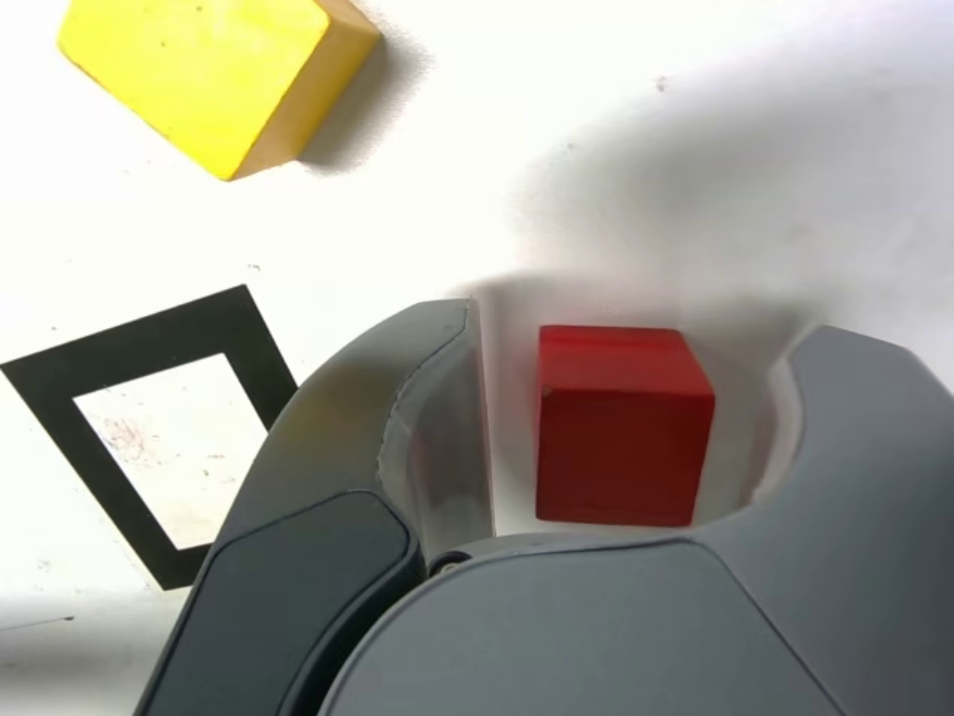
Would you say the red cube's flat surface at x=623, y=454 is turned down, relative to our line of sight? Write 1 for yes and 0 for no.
1
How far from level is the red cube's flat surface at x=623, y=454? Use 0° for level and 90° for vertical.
2°
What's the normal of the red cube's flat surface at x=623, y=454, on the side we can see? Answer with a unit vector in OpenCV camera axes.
(-0.09, 0.39, -0.92)
